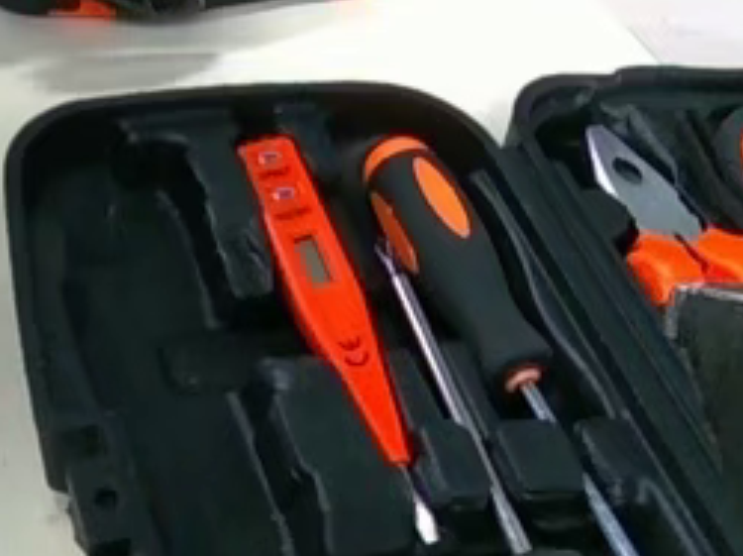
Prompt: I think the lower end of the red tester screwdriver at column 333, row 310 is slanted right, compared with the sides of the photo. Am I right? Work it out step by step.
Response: Ends: lower column 411, row 485; upper column 257, row 138
Result: yep

